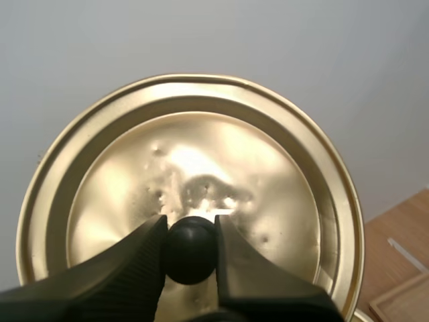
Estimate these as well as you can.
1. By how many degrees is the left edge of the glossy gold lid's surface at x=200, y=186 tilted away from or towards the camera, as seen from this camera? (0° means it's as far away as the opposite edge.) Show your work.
Normal (right, down, forward): (-0.01, -0.10, -0.99)
Result: 3° away from the camera
